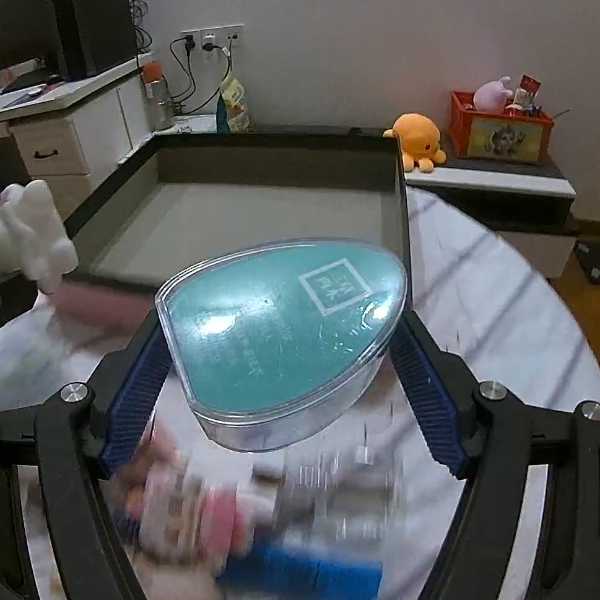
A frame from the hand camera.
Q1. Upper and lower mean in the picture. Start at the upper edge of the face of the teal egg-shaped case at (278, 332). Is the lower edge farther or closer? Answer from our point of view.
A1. closer

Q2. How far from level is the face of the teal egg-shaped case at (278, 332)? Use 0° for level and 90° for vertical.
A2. 7°

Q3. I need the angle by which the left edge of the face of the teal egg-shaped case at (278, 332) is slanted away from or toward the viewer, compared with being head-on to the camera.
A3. away by 5°

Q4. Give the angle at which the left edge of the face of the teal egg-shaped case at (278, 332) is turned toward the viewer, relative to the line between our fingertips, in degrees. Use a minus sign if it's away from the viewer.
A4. -5

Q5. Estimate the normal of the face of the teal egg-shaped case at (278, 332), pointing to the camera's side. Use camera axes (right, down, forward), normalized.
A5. x=-0.04, y=-0.57, z=-0.82

